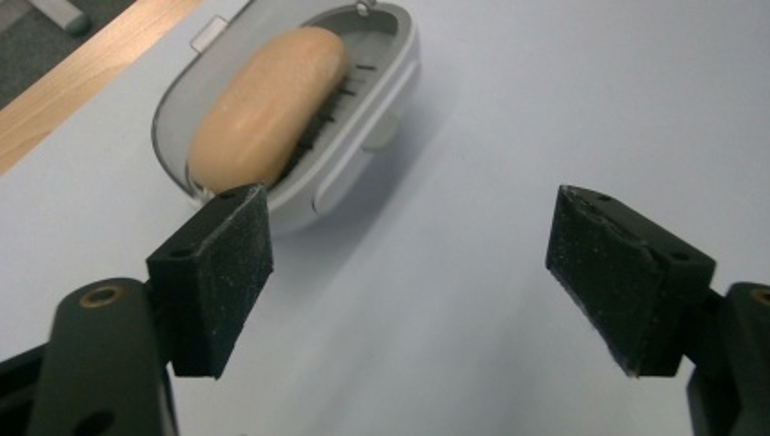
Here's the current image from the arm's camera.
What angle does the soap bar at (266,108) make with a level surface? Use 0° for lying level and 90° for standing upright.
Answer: 1°
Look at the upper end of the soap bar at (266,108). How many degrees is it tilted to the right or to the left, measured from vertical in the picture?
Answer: 39° right
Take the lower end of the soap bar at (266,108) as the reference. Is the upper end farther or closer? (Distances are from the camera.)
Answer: farther
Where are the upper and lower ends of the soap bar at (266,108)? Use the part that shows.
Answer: (330,28) and (203,187)
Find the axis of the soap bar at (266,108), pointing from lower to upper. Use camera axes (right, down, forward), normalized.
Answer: [0.53, -0.82, 0.23]
